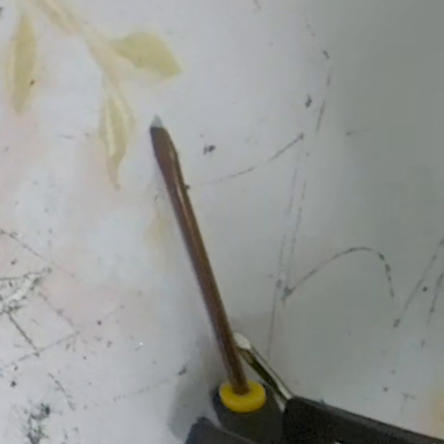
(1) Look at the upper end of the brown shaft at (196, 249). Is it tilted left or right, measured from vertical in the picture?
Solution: Left
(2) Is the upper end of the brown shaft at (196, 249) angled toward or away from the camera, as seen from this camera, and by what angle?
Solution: 37 deg toward the camera
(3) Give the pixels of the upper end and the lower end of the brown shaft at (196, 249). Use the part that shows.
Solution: (155, 122) and (240, 387)
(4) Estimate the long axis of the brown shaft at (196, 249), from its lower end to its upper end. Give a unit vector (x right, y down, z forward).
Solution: x=-0.20, y=-0.79, z=-0.58
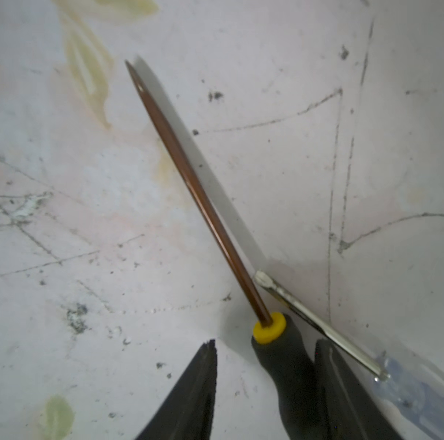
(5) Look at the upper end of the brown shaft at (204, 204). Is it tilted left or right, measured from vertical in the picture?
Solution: Left
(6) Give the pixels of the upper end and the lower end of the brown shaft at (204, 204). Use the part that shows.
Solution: (127, 60) and (269, 325)
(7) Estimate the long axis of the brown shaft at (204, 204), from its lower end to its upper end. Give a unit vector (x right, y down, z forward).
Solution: x=-0.49, y=-0.87, z=-0.12
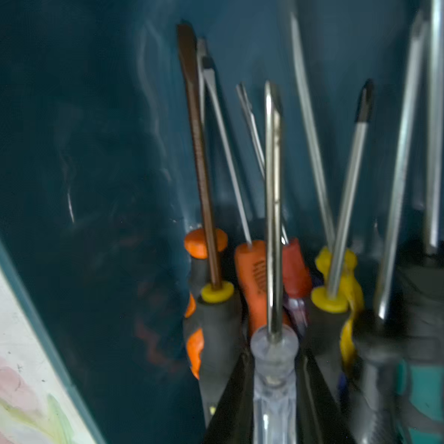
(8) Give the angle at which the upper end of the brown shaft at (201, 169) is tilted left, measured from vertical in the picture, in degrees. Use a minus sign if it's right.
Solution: 7
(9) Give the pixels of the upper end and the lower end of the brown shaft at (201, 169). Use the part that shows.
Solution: (183, 24) and (217, 289)
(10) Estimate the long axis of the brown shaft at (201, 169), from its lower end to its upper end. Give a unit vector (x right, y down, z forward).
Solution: x=-0.12, y=-0.97, z=-0.21
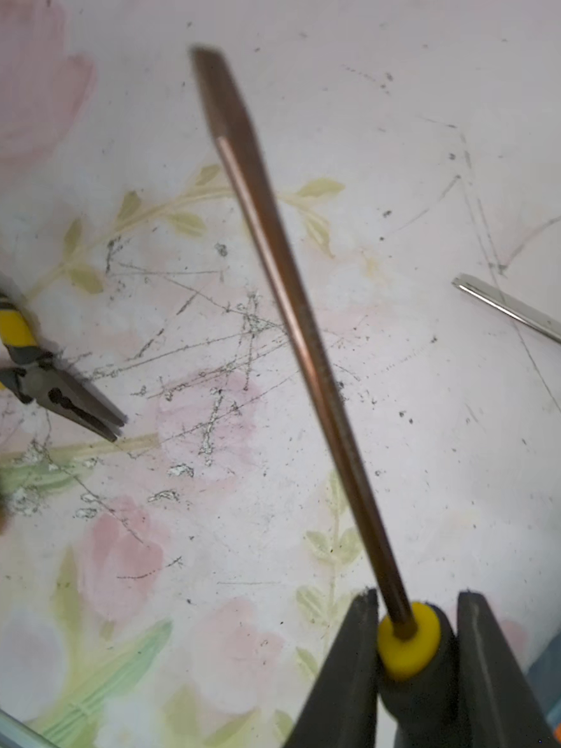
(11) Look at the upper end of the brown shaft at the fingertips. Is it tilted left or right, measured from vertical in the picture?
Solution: Left
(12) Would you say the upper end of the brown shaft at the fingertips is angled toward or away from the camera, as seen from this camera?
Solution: Toward the camera
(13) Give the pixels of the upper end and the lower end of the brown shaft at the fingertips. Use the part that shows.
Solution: (205, 45) and (408, 638)
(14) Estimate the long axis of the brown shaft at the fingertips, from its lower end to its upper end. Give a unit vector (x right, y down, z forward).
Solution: x=-0.35, y=-0.90, z=-0.26
